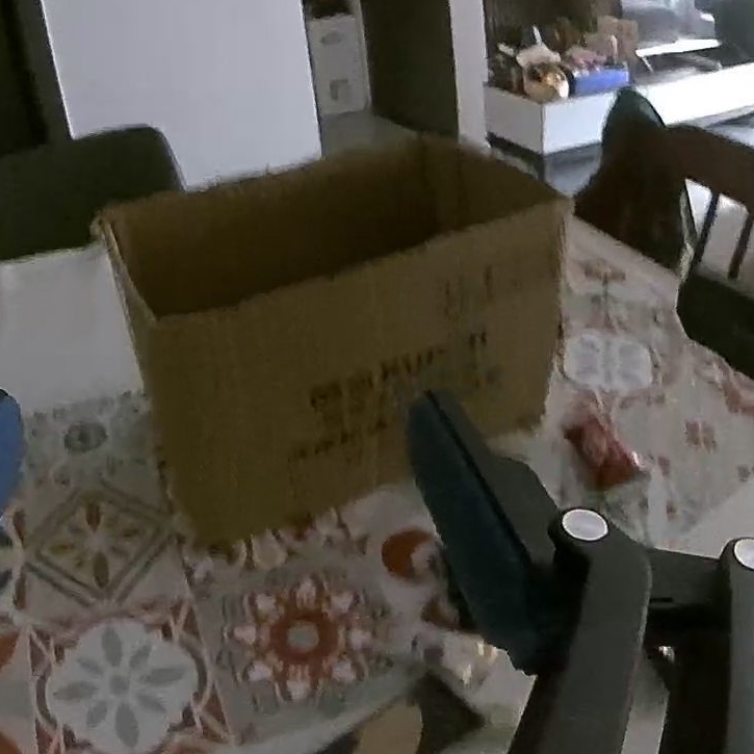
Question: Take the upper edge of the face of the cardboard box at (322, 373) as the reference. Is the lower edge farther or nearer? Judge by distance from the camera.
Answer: farther

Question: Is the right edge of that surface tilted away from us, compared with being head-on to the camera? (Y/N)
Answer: Y

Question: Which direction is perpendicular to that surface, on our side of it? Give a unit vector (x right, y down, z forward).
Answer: [0.47, 0.56, -0.69]

